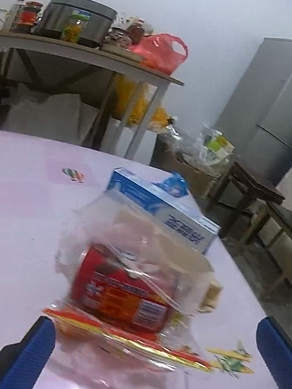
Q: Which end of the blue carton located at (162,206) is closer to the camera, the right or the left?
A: the right end
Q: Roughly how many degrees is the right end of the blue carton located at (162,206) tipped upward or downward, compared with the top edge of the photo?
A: downward by 35°
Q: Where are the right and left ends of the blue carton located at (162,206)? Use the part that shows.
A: (212,242) and (112,171)
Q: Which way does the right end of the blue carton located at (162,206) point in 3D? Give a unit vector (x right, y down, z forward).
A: (0.79, 0.55, -0.27)
